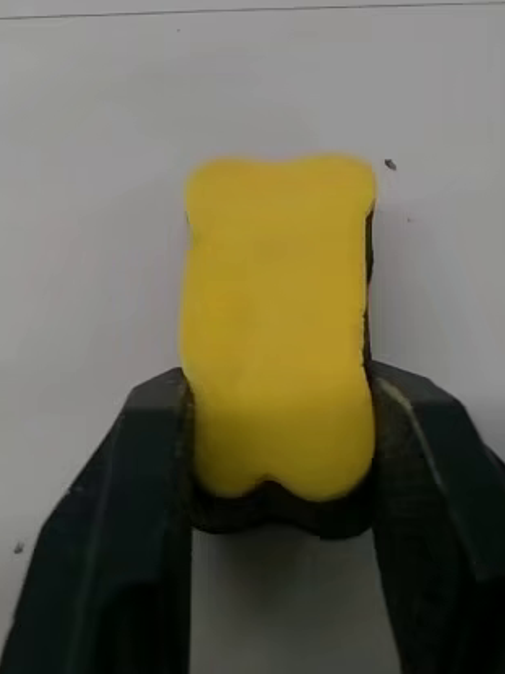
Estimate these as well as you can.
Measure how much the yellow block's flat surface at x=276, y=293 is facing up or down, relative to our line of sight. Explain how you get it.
Normal (right, down, forward): [-0.05, -0.52, -0.85]
Result: Up by 36°

